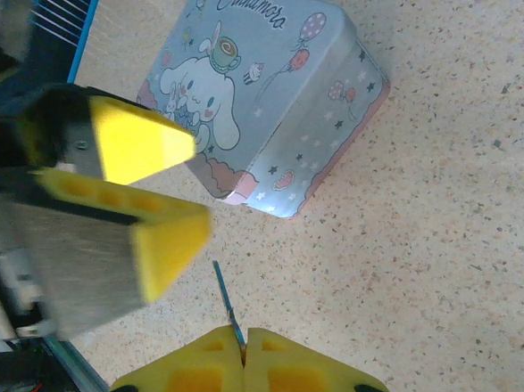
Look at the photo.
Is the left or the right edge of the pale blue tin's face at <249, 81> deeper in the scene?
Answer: Left
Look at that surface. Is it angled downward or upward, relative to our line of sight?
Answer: Up
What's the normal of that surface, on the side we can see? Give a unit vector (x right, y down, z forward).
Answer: [-0.62, -0.24, -0.75]
